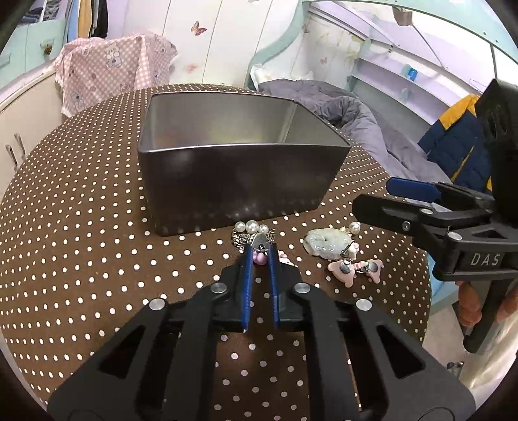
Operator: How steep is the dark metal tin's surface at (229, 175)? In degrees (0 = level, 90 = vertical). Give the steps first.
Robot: Normal (right, down, forward): [0.37, 0.74, -0.57]
Up: [0.23, -0.65, -0.73]
Result: 89 degrees.
